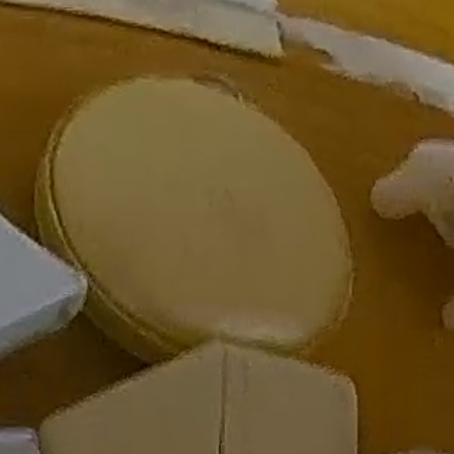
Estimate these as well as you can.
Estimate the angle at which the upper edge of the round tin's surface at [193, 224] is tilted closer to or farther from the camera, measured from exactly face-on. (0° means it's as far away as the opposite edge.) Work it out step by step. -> Normal (right, down, forward): x=0.42, y=-0.47, z=-0.77
Result: Farther by 31 degrees.
